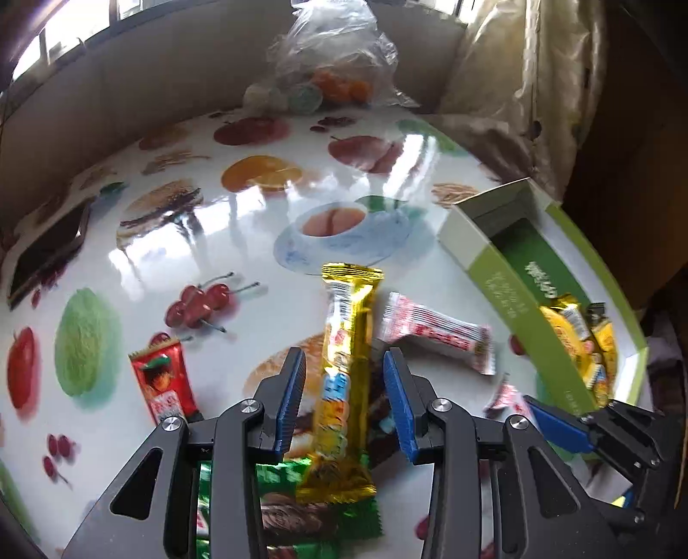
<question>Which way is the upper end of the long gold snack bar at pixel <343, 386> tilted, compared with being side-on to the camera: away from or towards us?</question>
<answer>away from us</answer>
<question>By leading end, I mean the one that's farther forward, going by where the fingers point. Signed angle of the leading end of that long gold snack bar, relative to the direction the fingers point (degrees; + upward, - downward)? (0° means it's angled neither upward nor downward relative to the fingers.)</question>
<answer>45</answer>
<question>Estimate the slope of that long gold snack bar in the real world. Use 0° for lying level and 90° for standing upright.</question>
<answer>1°</answer>
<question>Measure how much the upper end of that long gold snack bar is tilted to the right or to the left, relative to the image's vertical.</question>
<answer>6° to the right</answer>
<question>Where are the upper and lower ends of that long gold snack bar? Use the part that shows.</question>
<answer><354, 264> and <329, 505></answer>
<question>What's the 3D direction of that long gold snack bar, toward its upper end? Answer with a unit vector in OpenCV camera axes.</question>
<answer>(0.10, -0.84, 0.53)</answer>
